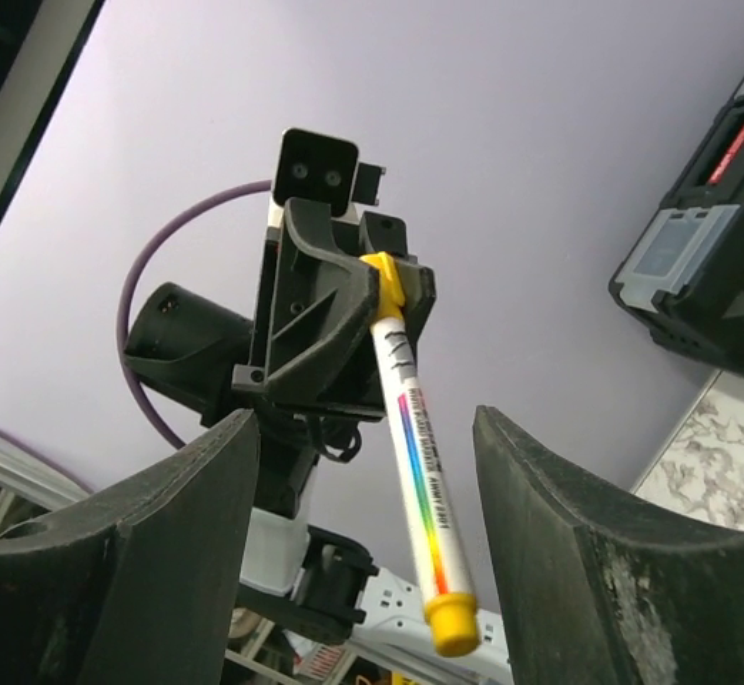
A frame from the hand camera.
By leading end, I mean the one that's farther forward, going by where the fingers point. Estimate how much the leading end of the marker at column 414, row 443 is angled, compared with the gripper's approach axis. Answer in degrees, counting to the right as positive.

-7

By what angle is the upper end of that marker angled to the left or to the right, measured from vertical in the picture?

to the left by 12°

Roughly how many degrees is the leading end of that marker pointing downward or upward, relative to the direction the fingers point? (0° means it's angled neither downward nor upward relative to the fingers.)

downward by 13°

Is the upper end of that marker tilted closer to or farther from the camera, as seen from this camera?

farther from the camera

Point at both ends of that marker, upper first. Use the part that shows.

column 373, row 254 and column 459, row 656

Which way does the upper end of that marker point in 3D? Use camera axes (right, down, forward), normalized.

[-0.10, -0.59, 0.80]

